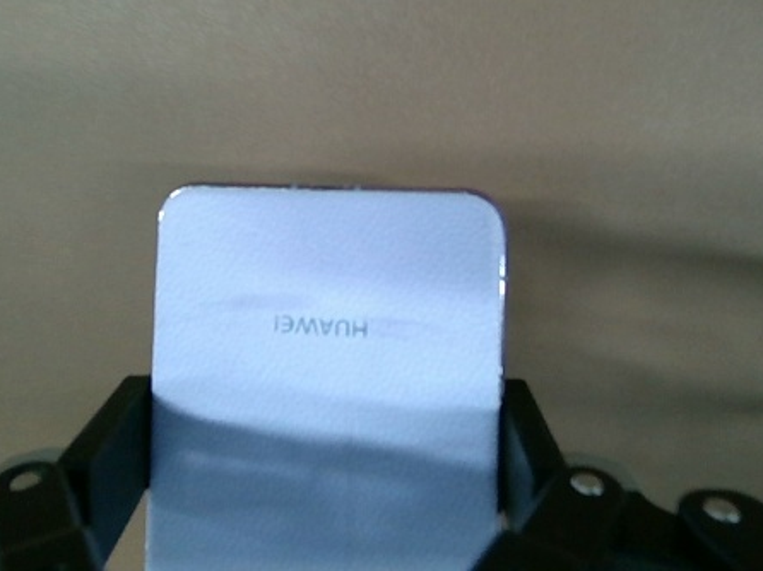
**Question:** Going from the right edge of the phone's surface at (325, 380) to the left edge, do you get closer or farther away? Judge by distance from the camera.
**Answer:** Farther away

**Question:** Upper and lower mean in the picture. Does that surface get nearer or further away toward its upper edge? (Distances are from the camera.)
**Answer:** Nearer

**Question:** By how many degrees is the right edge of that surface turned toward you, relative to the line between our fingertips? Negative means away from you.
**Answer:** 6

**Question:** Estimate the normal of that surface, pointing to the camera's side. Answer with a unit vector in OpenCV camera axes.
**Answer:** (-0.08, 0.09, -0.99)

